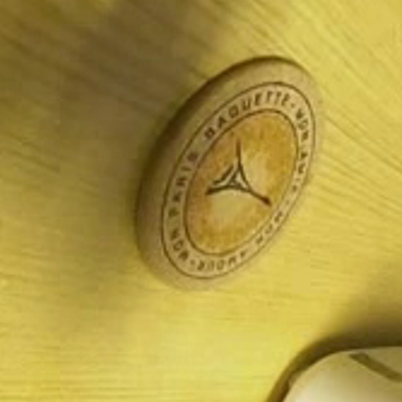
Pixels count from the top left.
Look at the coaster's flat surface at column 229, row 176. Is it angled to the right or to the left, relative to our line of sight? to the right
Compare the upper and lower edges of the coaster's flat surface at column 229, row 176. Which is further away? the lower edge
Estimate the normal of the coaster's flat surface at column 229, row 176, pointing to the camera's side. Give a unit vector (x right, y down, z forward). [0.73, 0.36, -0.58]
